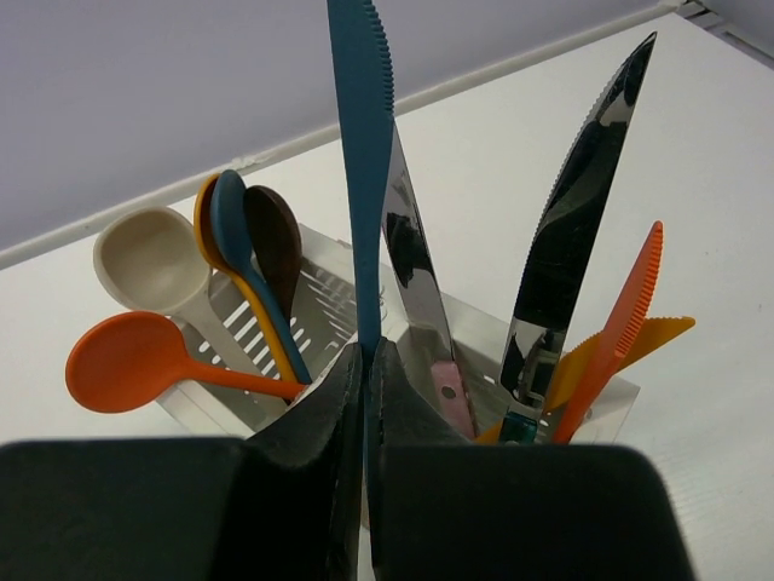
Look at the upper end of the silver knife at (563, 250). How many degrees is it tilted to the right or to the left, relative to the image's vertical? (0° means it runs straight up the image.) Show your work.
Ends: upper (632, 30); lower (502, 440)
Result: To the right by 18°
